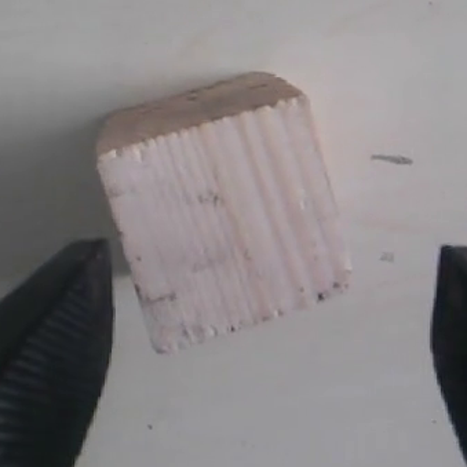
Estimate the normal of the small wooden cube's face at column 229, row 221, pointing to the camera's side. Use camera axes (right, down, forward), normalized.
(0.14, 0.31, -0.94)

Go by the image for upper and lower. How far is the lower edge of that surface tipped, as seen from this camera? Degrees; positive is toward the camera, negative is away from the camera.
-17

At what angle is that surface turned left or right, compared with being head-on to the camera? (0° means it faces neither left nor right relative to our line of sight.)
right by 8 degrees

